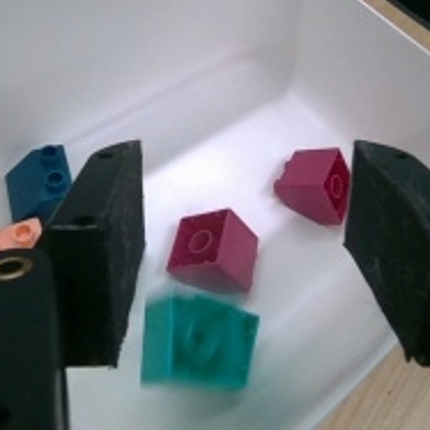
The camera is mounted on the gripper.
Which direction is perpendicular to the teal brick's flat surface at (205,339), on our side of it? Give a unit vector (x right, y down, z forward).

(0.43, -0.20, -0.88)

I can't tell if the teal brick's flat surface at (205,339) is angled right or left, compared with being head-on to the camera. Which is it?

Right.

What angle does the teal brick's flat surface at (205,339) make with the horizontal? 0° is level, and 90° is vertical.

21 degrees.

